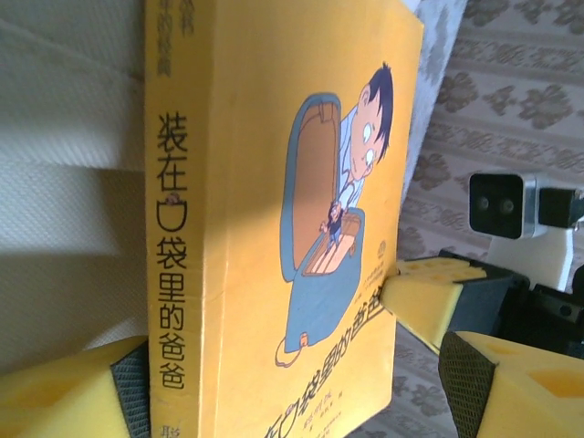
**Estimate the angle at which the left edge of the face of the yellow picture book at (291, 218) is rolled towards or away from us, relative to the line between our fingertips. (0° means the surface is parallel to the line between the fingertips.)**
towards by 58 deg

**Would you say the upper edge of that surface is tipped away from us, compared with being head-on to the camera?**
nope

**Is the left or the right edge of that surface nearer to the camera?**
left

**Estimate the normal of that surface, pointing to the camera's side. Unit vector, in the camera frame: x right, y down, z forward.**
[0.84, 0.20, -0.51]

